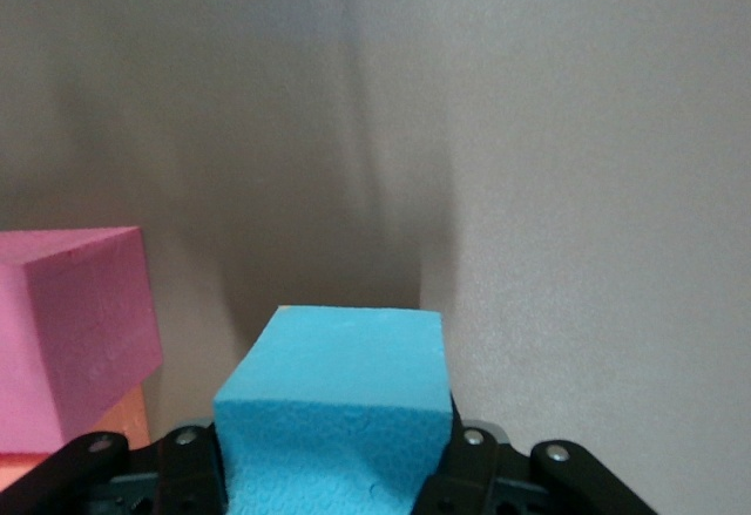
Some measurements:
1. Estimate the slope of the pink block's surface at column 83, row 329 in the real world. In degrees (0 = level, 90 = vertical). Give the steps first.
Normal (right, down, forward): (1.00, -0.07, -0.05)
Up: (-0.05, 0.24, -0.97)
Result: 89 degrees.
